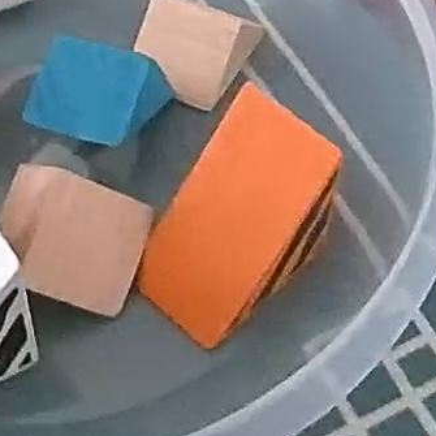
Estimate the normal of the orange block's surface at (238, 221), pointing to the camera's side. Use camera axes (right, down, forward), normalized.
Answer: [-0.49, 0.06, -0.87]
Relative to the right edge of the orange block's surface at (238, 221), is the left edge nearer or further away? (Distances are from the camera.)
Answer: further away
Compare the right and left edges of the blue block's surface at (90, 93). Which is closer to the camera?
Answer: the right edge
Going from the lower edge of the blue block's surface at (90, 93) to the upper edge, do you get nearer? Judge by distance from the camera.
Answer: no
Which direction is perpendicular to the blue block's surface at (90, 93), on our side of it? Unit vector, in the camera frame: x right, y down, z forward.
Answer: [-0.12, -0.21, -0.97]
